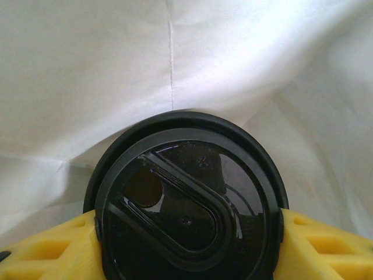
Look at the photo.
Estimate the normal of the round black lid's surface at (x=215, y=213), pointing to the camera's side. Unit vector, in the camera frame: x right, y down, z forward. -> x=0.07, y=-0.24, z=-0.97
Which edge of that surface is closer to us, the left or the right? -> Left
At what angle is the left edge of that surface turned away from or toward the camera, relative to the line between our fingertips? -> 5° toward
